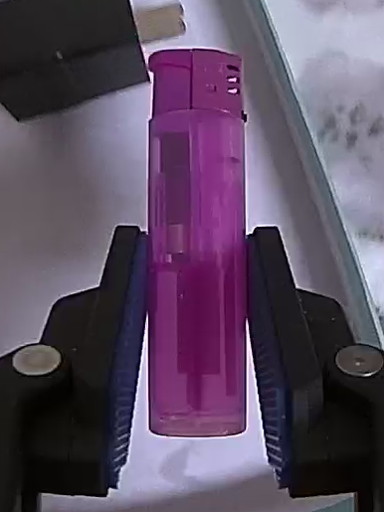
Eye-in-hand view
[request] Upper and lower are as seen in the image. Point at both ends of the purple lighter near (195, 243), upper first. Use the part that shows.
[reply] (196, 50) and (193, 436)
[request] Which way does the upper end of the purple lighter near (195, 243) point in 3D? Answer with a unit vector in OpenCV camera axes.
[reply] [0.01, -1.00, 0.07]
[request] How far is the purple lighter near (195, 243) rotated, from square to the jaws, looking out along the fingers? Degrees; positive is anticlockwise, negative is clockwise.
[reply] 0
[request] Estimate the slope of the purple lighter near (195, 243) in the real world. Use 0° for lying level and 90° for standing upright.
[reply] 0 degrees
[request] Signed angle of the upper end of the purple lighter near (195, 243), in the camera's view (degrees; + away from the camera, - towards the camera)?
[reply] 6
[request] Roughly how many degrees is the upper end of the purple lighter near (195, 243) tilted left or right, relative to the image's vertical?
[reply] 0 degrees
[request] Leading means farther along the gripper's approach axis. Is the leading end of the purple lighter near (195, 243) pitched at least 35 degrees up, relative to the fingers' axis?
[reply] yes
